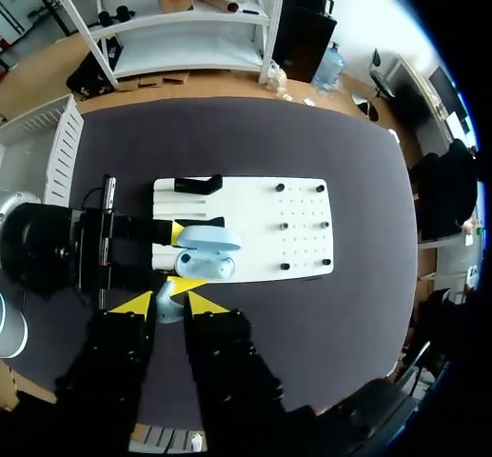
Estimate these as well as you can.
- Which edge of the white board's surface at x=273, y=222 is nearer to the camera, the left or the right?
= The left edge
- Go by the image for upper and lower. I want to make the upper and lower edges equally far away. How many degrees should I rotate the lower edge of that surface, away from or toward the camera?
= Turn it 10 degrees away from the camera
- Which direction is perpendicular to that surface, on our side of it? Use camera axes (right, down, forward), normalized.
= (0.21, -0.13, -0.97)
